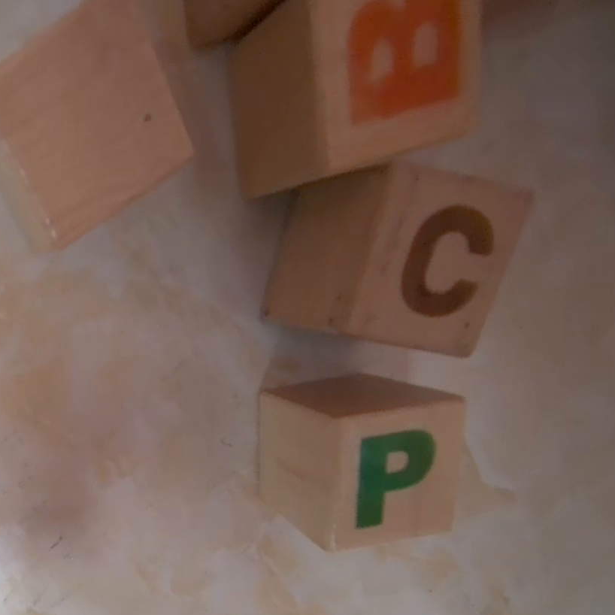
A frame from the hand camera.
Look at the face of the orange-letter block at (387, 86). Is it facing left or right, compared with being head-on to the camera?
right
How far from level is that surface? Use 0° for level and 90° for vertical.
0°
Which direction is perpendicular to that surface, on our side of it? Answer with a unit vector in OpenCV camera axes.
[0.55, 0.08, -0.83]
